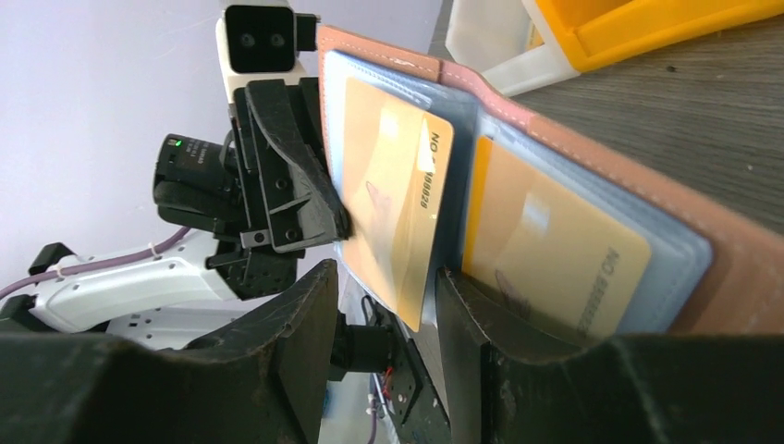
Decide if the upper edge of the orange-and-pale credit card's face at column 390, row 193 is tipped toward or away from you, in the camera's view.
Toward
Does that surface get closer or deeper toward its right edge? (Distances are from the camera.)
Closer
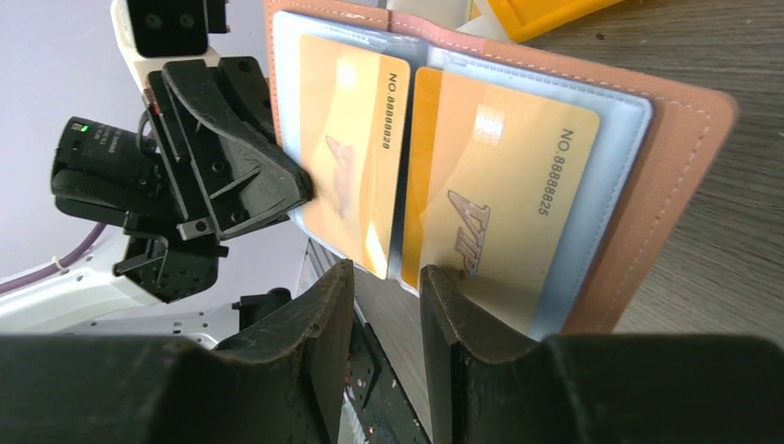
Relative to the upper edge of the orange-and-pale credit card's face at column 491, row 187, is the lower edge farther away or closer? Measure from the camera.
Farther away
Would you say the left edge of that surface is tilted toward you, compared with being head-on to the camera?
No
